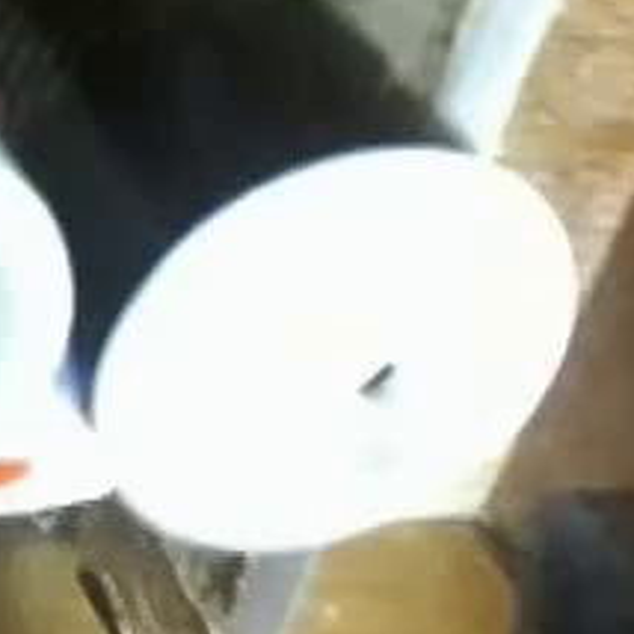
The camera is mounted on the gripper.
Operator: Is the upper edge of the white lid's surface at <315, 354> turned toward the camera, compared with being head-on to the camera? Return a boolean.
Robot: True
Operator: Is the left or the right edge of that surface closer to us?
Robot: Left.
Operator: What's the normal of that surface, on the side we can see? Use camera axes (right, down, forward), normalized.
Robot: x=0.32, y=0.63, z=-0.71
